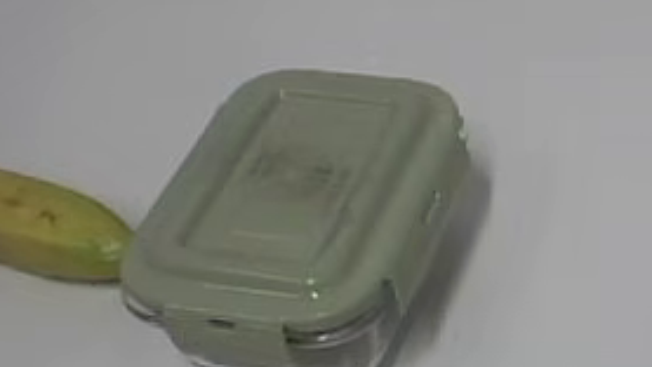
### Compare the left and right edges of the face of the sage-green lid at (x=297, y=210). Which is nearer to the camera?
right

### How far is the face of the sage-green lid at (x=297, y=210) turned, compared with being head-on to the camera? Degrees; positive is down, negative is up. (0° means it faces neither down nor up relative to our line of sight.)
-51

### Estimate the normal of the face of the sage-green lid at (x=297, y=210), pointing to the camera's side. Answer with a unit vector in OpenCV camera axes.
x=-0.21, y=-0.77, z=-0.60

